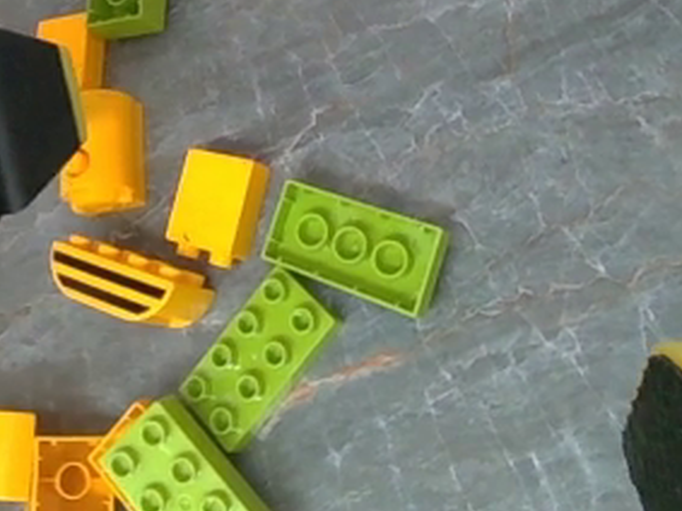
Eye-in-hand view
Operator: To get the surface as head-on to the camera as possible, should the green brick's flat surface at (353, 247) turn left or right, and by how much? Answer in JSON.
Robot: {"turn": "right", "degrees": 25}
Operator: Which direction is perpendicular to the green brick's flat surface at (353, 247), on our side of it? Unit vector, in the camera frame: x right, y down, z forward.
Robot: [-0.43, -0.08, -0.90]
